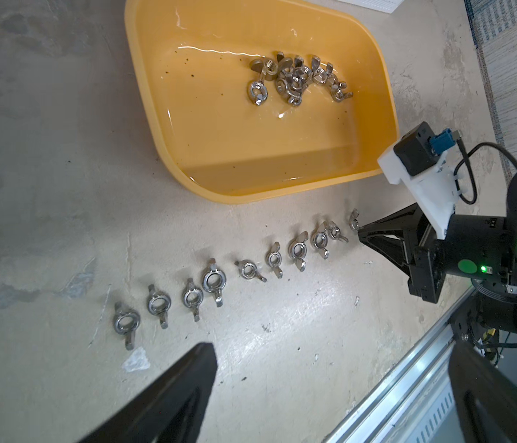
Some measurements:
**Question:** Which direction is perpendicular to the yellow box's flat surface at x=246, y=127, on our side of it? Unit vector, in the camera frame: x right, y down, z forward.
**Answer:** x=0.28, y=-0.07, z=-0.96

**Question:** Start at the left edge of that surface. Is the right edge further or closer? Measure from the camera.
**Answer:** Further

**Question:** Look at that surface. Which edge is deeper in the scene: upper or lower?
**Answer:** Upper

